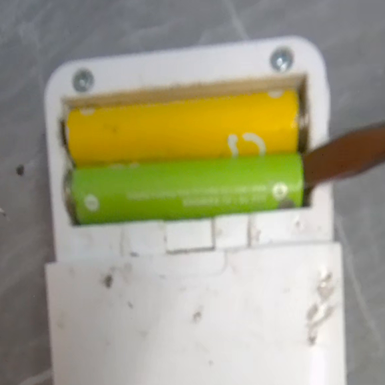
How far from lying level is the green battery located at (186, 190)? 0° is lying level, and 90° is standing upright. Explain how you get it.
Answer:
Ends: right (302, 179); left (68, 201)
Axis, left to right (right, down, forward): [0.99, -0.09, -0.09]
Up: [-0.26, -0.29, -0.92]
Result: 8 degrees
